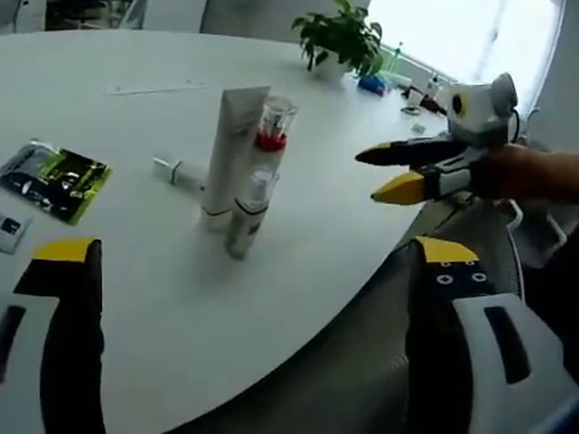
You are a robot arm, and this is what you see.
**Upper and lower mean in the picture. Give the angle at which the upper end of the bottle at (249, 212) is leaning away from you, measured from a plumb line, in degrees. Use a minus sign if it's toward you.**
5

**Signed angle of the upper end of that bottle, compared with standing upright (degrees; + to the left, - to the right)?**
0

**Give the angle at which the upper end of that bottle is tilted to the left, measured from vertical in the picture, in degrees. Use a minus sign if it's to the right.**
-21

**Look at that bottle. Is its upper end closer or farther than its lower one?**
closer

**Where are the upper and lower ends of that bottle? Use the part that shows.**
(266, 167) and (231, 257)

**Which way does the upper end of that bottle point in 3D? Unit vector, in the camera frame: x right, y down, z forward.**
x=0.34, y=-0.72, z=-0.60

